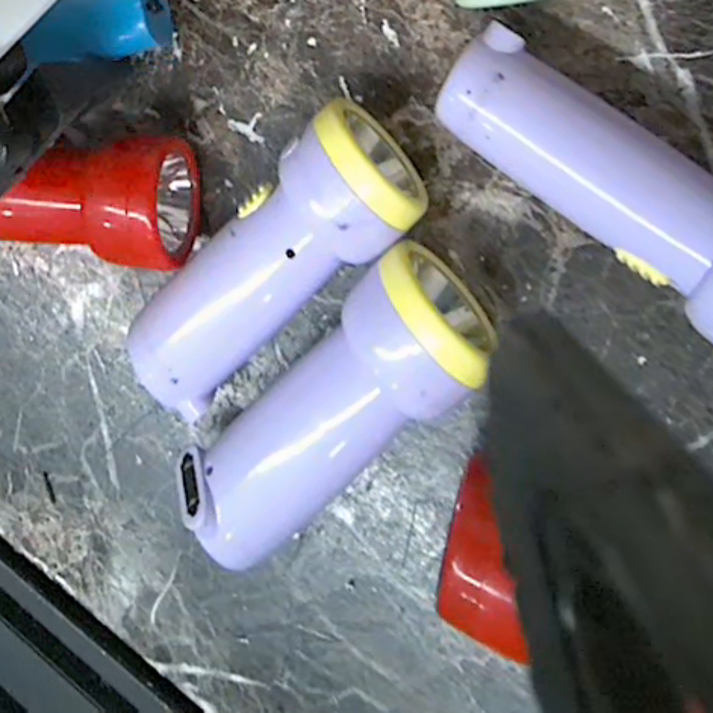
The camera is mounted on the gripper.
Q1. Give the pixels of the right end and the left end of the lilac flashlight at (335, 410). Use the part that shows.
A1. (465, 285) and (200, 542)

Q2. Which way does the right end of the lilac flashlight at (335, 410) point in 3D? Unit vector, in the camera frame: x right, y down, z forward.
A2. x=0.70, y=-0.60, z=-0.40

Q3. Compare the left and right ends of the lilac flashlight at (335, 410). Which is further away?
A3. the left end

